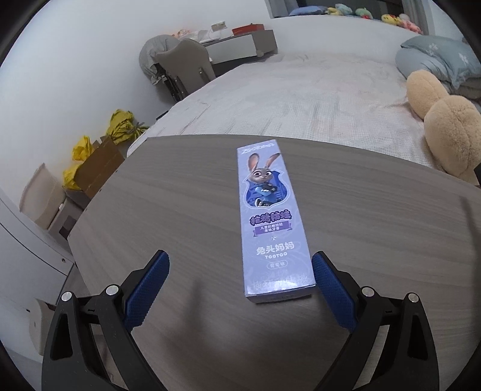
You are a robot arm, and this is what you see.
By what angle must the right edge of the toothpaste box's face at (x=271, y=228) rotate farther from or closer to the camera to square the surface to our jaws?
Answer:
Turn it 17° farther from the camera
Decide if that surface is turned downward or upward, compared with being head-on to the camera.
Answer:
Up
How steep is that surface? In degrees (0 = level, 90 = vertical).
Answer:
2°
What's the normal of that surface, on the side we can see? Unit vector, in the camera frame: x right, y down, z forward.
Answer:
[-0.28, -0.61, -0.74]
